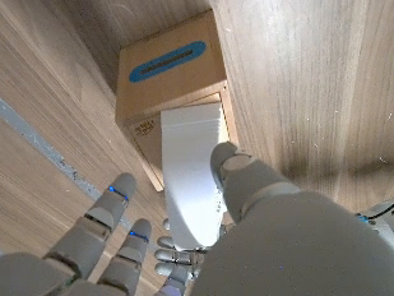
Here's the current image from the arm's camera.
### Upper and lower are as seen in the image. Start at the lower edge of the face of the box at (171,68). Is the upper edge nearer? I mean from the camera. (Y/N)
N

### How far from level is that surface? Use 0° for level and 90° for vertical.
89 degrees

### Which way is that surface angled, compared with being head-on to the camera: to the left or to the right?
To the left

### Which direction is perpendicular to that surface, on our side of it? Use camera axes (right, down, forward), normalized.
[-0.27, -0.67, -0.69]

